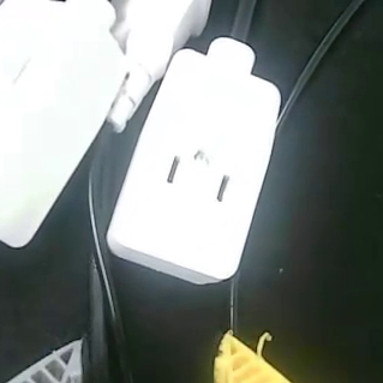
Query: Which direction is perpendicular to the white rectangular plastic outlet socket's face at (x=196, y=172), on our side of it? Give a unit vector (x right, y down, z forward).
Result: [0.23, -0.26, -0.94]
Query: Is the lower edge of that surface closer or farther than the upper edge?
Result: closer
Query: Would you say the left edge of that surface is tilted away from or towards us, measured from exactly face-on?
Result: towards
